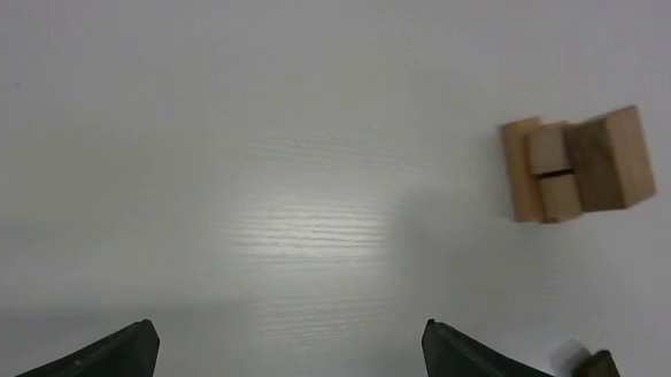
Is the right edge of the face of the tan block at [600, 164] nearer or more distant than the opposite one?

Nearer

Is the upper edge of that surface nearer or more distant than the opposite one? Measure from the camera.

Nearer

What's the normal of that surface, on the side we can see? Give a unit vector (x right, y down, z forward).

x=-0.84, y=0.28, z=-0.47

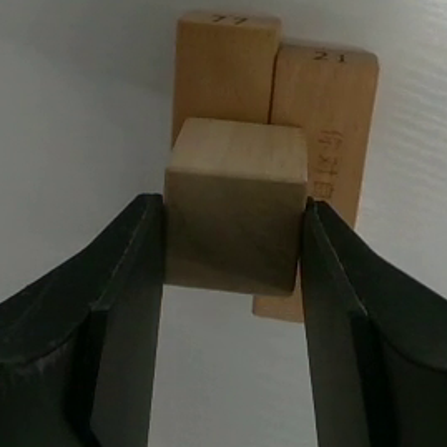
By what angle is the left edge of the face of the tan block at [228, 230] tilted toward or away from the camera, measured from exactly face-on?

6° away from the camera

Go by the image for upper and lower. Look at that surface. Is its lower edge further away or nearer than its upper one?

Further away

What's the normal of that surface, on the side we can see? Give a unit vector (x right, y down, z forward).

x=-0.09, y=0.47, z=-0.88

